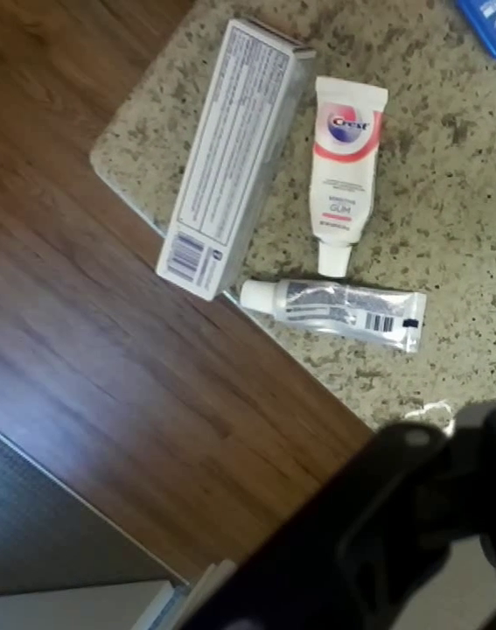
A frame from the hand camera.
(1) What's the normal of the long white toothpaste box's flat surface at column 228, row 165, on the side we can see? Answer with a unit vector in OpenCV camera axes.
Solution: (-0.44, 0.40, -0.81)
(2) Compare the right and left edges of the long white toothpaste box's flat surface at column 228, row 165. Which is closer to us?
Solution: the right edge
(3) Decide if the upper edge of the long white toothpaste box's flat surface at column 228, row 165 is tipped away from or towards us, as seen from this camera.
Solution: towards us
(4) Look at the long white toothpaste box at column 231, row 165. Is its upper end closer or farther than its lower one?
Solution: closer
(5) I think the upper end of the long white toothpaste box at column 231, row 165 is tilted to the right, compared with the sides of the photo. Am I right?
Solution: yep
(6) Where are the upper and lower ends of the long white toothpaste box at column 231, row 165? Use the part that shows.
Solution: column 276, row 31 and column 188, row 294
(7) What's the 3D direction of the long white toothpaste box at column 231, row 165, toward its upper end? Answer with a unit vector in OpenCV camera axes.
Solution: (0.29, -0.79, -0.53)
